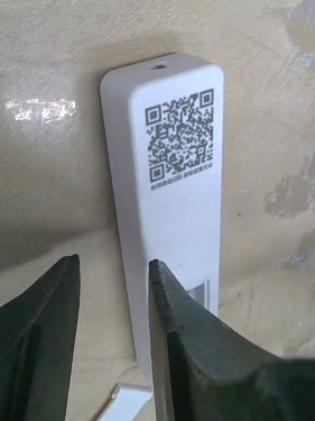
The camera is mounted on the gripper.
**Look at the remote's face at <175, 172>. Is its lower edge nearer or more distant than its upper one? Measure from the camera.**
More distant

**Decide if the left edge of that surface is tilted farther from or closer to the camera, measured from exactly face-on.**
Closer to the camera

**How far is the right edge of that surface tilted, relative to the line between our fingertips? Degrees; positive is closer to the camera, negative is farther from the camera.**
-30

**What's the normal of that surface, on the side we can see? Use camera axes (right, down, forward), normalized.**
x=0.55, y=0.46, z=-0.70

